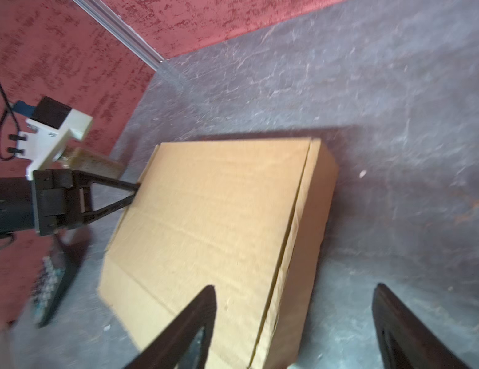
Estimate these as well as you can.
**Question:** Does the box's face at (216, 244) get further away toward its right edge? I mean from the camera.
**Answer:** no

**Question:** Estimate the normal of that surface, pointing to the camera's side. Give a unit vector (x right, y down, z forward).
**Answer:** (-0.66, -0.38, -0.65)

